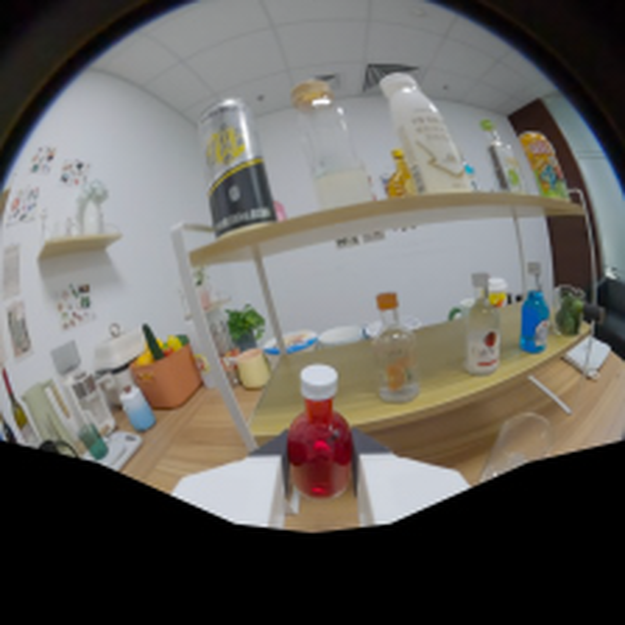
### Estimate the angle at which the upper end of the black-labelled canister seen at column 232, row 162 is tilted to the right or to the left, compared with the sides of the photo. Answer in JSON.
{"direction": "left", "degrees": 13}

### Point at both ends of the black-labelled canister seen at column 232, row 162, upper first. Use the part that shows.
column 220, row 100 and column 249, row 228

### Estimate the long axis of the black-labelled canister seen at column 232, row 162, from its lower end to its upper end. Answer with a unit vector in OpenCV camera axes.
(-0.27, -0.94, -0.20)

